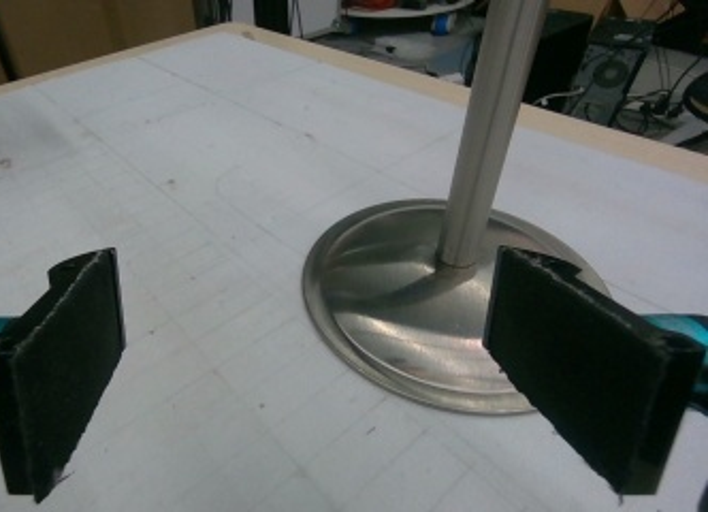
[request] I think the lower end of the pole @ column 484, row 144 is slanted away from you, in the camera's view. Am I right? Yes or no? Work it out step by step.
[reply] Ends: lower column 453, row 266; upper column 520, row 1
Axis, upper to lower (right, down, forward): x=-0.07, y=0.79, z=0.60
Result: Yes
